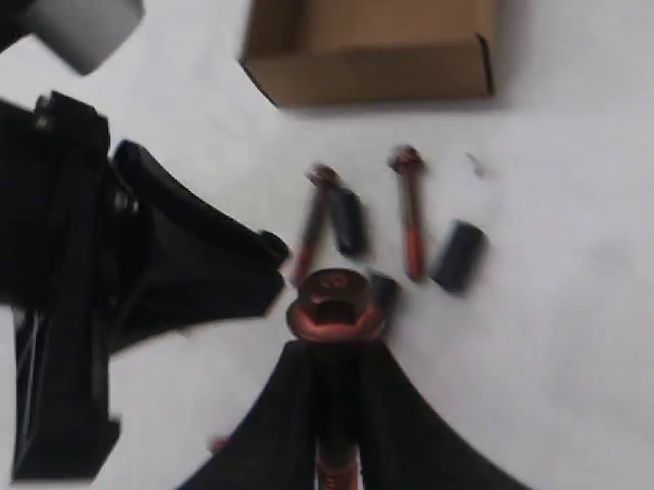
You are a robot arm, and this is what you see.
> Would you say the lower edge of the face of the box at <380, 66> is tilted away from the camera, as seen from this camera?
Yes.
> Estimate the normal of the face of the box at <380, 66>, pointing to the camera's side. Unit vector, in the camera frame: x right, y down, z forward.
(-0.12, 0.95, -0.30)
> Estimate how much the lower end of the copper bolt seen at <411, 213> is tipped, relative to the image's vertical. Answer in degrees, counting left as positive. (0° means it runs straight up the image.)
-4
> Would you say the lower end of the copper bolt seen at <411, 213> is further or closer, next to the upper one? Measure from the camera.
Closer.
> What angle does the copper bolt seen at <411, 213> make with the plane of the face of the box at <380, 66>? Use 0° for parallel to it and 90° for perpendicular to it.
83 degrees.
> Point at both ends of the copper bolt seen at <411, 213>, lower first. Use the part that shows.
<415, 280> and <407, 146>
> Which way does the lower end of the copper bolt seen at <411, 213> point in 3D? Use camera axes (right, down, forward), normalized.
(-0.01, 0.93, -0.37)
